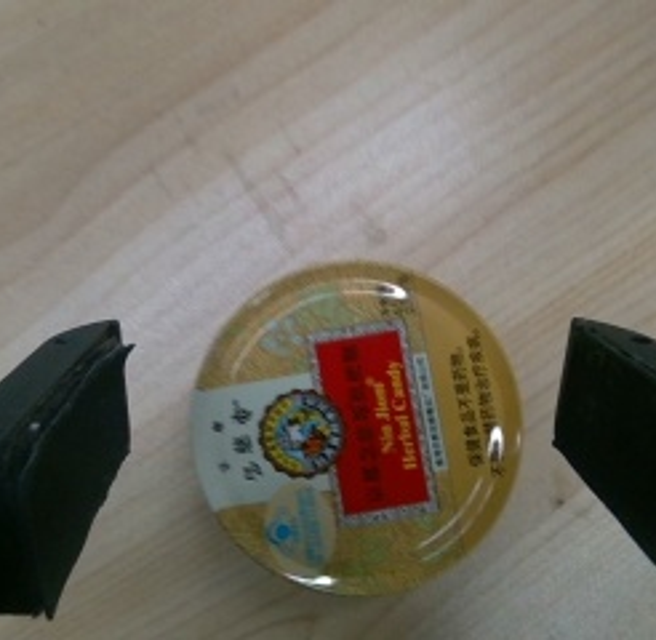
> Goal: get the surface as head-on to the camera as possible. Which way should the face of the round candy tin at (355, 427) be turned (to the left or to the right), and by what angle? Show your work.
Normal (right, down, forward): (0.04, -0.08, -1.00)
Result: Turn it 5° to the left
